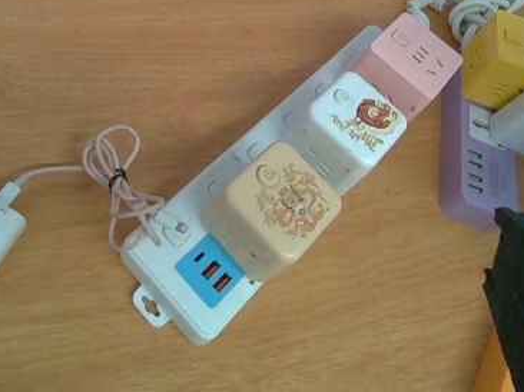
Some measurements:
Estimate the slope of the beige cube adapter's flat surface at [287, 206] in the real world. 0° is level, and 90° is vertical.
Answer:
1 degree
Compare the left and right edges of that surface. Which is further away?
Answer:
Right
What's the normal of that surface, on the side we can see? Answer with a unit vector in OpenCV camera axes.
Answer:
[0.31, -0.33, -0.89]
